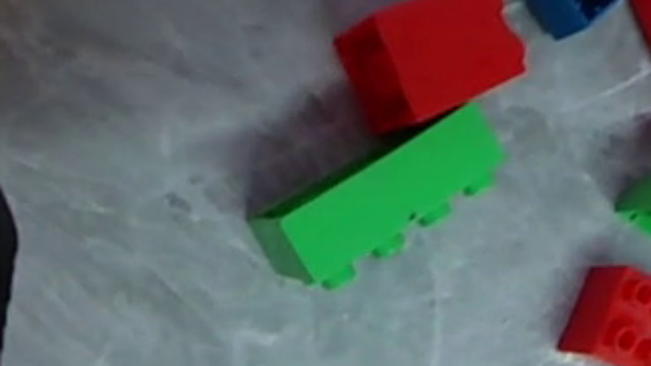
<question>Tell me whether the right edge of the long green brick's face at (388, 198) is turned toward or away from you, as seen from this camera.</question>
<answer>Away.</answer>
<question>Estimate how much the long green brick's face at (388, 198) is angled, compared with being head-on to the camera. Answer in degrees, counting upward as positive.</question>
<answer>1</answer>
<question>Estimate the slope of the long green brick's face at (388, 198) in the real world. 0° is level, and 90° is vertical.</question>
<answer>1 degree.</answer>
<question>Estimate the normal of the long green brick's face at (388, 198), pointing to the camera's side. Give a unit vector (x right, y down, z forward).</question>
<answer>x=0.34, y=-0.03, z=-0.94</answer>
